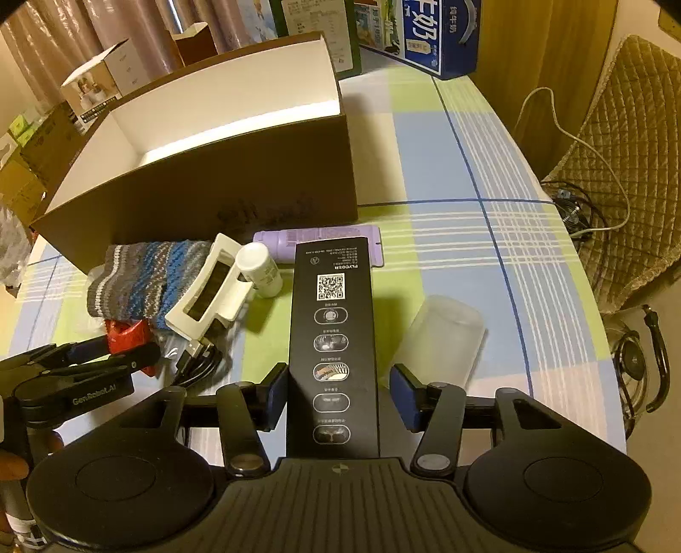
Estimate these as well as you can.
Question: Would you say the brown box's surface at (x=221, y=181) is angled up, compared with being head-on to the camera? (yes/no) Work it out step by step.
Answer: Normal (right, down, forward): [0.10, 0.85, -0.51]
Result: No

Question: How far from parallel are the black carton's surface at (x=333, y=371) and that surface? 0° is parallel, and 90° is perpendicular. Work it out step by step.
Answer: Normal (right, down, forward): [-0.13, -0.55, -0.82]
Other normal: [0.10, 0.85, -0.51]
Result: 86 degrees

